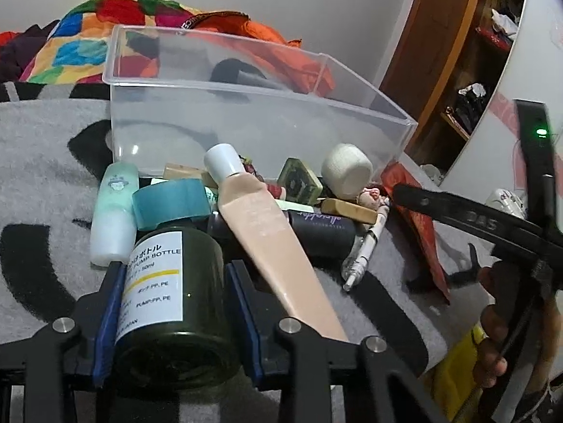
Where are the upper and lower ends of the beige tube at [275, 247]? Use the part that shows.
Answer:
[210, 148] and [333, 348]
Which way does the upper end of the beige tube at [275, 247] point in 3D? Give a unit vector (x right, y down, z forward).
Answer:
(-0.53, -0.74, 0.40)
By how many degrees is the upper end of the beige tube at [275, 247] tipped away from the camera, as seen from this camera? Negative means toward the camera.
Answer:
22
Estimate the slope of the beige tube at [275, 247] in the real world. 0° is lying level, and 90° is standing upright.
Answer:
5 degrees
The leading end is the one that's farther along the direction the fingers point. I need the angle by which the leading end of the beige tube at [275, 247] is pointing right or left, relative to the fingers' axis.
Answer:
Left by 25 degrees
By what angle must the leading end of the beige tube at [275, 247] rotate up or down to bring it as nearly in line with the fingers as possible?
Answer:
Turn it down by 34 degrees
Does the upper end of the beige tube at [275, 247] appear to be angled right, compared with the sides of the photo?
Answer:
No
